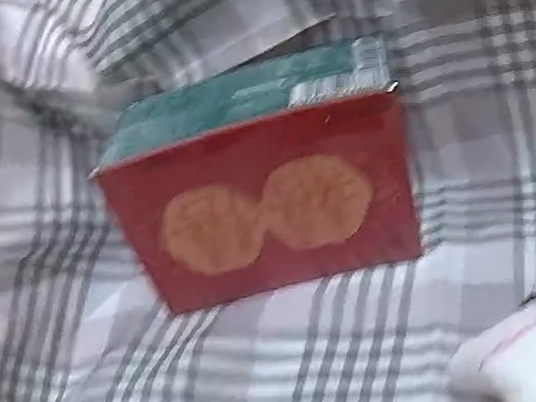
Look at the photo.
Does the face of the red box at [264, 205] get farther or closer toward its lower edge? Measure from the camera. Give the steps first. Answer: Normal (right, down, forward): [-0.04, 0.58, -0.82]
Result: Farther
